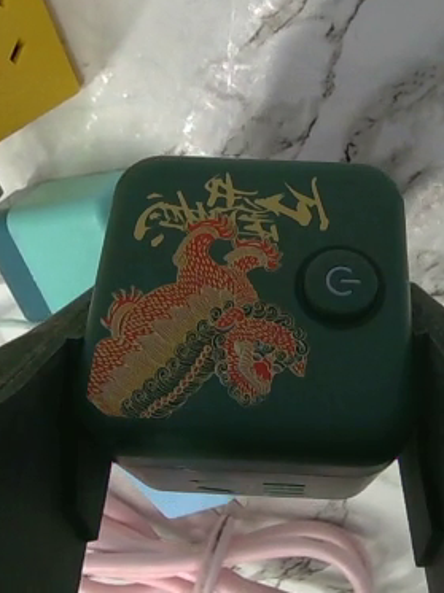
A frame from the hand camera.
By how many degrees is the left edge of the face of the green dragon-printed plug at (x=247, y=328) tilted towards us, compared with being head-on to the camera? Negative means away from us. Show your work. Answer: Normal (right, down, forward): (-0.07, -0.30, -0.95)
Result: -2
